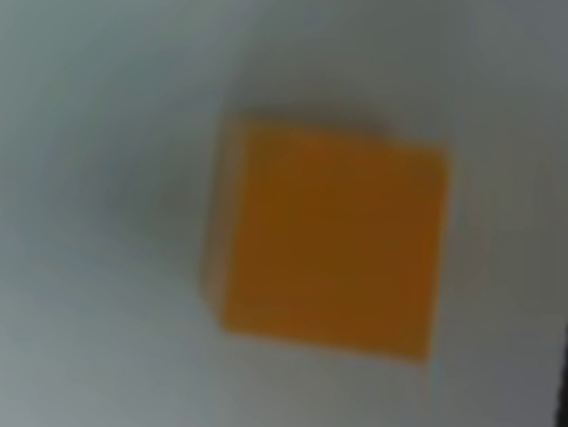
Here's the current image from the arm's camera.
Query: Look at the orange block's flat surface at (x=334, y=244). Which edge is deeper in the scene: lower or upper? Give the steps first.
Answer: Normal (right, down, forward): (0.19, 0.12, -0.98)
Result: lower
